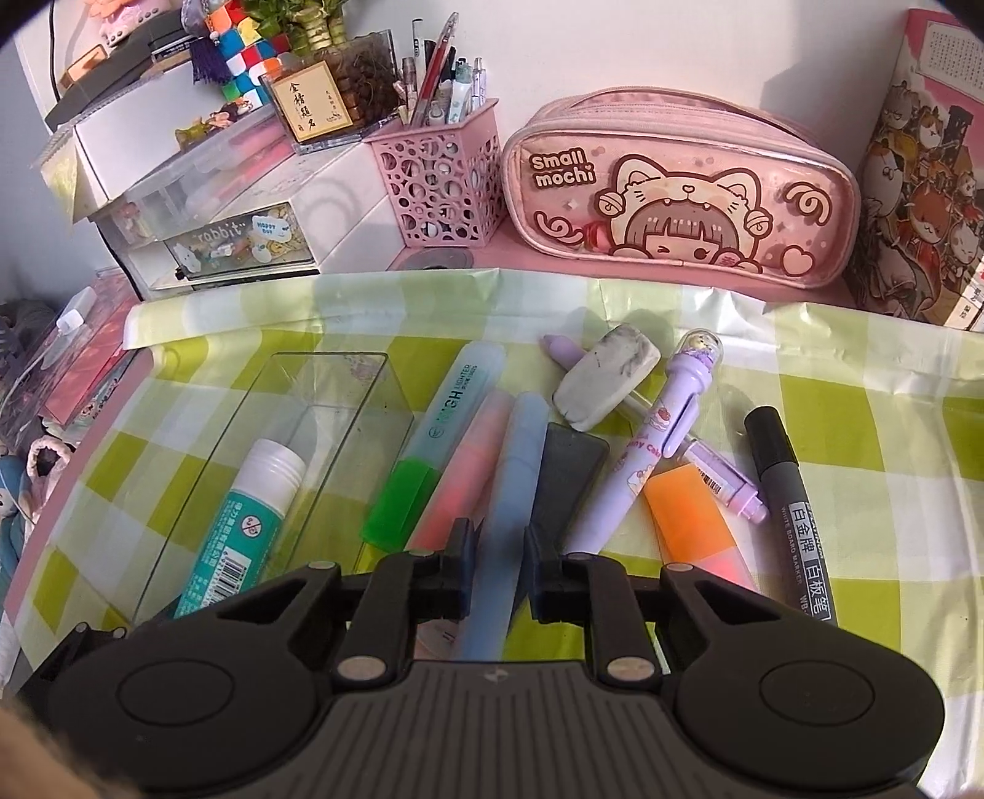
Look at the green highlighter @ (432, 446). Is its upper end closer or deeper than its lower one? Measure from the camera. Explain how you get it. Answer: Ends: upper (488, 343); lower (378, 549)
Axis, lower to upper (right, down, forward): (0.38, -0.76, 0.53)
Result: deeper
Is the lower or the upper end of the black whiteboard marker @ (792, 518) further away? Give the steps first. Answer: Ends: upper (755, 408); lower (817, 630)
Axis, lower to upper (right, down, forward): (0.06, -0.73, 0.68)
Result: upper
